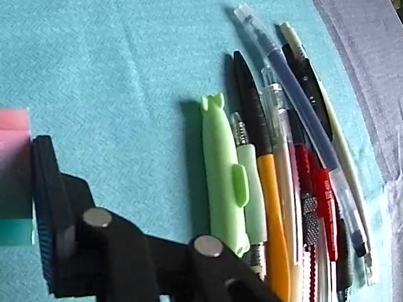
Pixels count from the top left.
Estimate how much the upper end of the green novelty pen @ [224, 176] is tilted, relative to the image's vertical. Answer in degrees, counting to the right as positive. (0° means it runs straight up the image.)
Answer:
-8
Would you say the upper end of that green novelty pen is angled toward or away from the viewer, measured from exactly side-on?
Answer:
away
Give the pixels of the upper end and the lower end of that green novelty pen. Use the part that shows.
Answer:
[210, 95] and [231, 258]
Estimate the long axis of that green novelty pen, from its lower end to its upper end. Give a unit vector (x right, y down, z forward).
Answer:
x=-0.17, y=-0.95, z=0.28
